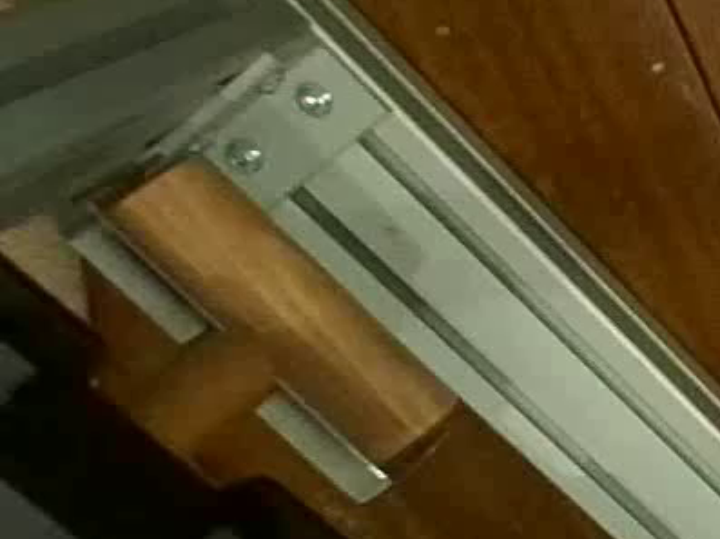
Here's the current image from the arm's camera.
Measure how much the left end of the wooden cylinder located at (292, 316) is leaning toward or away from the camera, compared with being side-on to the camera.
Toward the camera by 1 deg
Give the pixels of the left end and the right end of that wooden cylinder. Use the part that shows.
(148, 181) and (421, 437)
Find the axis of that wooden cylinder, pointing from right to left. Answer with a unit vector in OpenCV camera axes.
[-0.66, -0.75, -0.02]
